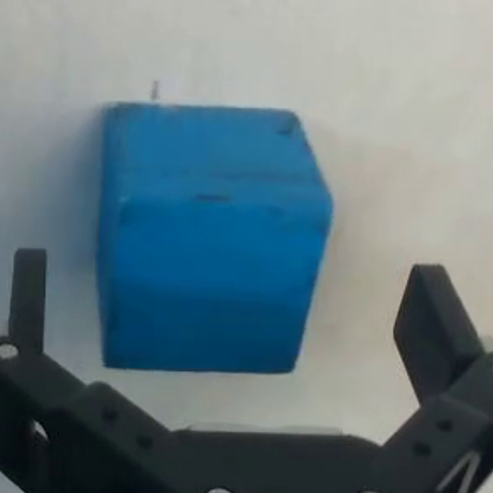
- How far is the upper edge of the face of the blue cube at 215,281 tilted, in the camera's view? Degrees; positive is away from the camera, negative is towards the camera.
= -32
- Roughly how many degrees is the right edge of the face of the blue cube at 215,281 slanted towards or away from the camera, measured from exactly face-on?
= 8 degrees away.
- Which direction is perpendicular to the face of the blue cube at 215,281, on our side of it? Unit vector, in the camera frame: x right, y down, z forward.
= [0.14, 0.51, -0.85]
